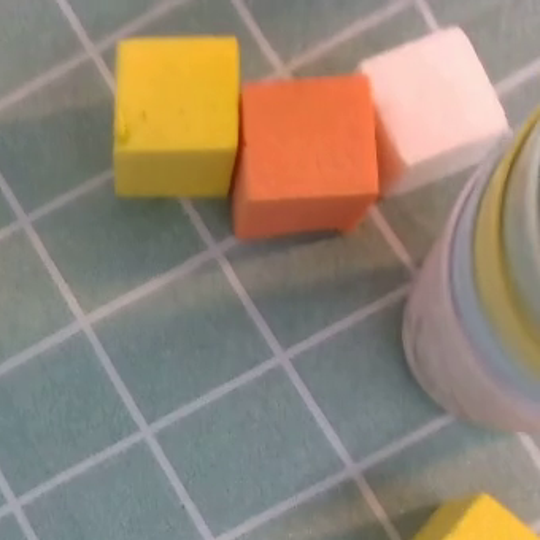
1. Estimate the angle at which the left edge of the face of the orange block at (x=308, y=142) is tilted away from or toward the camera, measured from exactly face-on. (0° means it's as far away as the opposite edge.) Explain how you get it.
Normal (right, down, forward): x=0.10, y=-0.31, z=-0.95
Result: Toward by 8 deg
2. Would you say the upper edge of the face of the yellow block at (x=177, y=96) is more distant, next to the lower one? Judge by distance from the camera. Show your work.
Normal (right, down, forward): x=0.07, y=-0.29, z=-0.96
Result: Yes
